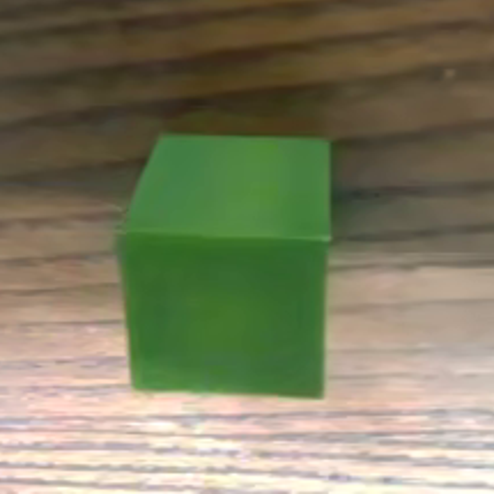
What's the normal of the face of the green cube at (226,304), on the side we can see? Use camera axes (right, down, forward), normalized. (-0.09, 0.53, -0.84)
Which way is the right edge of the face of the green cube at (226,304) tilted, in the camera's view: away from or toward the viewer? Toward.
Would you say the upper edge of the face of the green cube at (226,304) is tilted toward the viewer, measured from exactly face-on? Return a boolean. True
